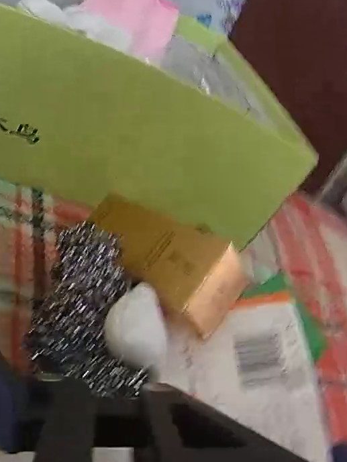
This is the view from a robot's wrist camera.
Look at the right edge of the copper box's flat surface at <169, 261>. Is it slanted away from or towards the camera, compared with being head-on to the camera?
towards

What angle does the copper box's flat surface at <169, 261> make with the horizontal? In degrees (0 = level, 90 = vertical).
63 degrees

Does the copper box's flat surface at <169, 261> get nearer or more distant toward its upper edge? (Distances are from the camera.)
more distant

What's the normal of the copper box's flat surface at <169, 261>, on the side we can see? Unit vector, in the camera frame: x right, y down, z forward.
(-0.45, -0.60, -0.67)

